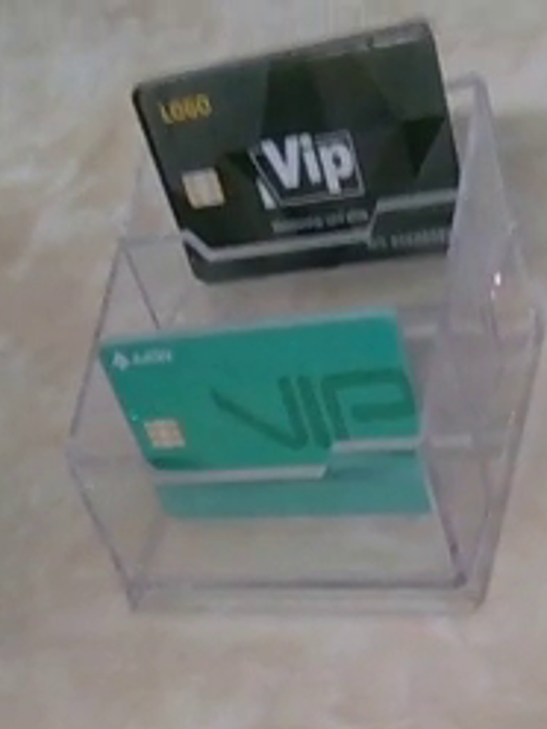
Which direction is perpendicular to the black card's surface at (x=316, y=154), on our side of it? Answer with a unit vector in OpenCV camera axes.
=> (-0.43, 0.39, -0.81)
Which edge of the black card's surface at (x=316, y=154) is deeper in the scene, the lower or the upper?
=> lower
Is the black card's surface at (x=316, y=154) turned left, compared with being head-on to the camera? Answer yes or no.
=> yes
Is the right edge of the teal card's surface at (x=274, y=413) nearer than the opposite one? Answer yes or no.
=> yes
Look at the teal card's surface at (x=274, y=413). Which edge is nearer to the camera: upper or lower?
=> upper
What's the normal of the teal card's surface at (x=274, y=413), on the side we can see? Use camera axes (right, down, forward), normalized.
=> (-0.42, 0.46, -0.78)
